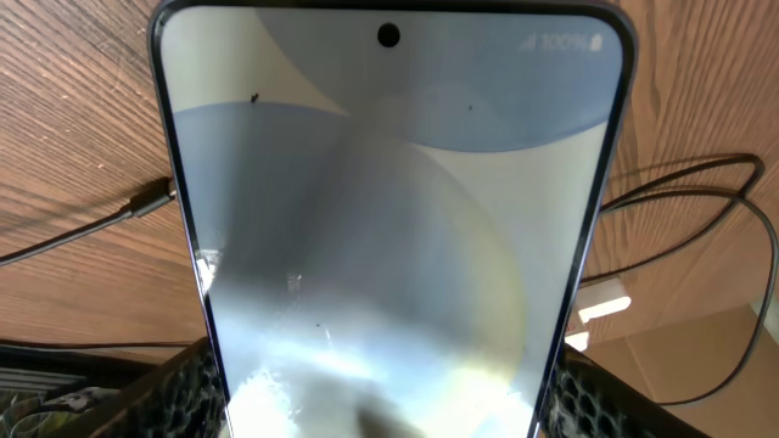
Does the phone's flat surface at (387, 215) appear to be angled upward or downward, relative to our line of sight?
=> Downward.
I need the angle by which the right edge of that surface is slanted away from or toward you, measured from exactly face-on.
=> 3 degrees toward me.
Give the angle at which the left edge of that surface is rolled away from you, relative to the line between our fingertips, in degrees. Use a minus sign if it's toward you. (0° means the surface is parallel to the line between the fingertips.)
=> 2
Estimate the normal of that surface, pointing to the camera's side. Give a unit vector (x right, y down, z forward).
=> (-0.04, 0.40, -0.91)
